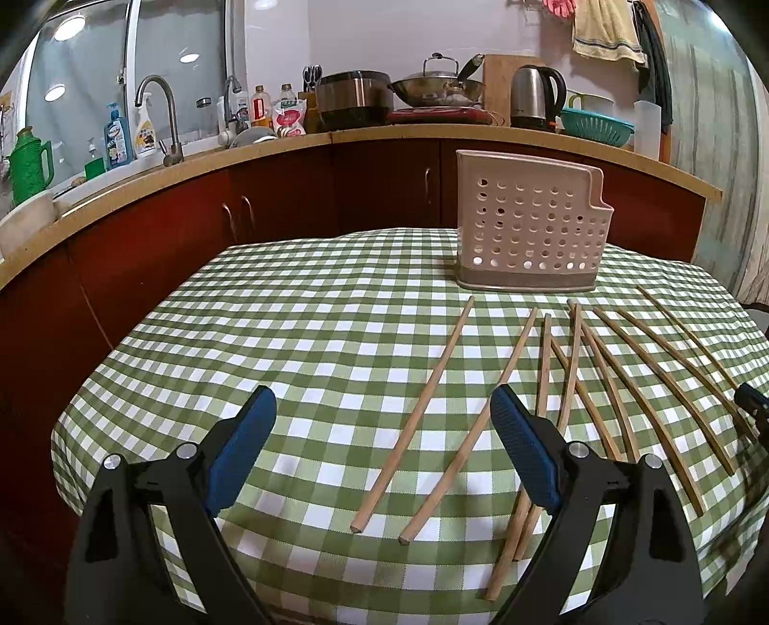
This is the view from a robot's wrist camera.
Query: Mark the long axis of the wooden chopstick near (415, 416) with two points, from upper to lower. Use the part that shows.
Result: (472, 295) and (351, 531)
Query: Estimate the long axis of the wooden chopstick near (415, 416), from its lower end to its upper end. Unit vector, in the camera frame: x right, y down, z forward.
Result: x=0.44, y=-0.53, z=0.72
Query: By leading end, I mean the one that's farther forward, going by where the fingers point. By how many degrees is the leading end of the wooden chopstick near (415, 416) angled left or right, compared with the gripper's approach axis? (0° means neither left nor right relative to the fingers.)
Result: right by 28°
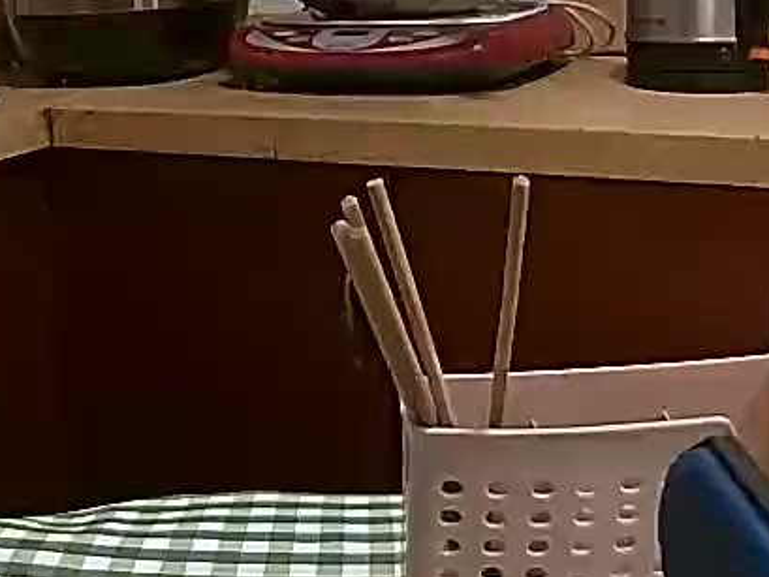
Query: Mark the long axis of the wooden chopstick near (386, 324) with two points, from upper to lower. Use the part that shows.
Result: (344, 219) and (428, 429)
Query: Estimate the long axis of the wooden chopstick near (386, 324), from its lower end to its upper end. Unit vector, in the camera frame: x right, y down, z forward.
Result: x=-0.31, y=-0.77, z=-0.56
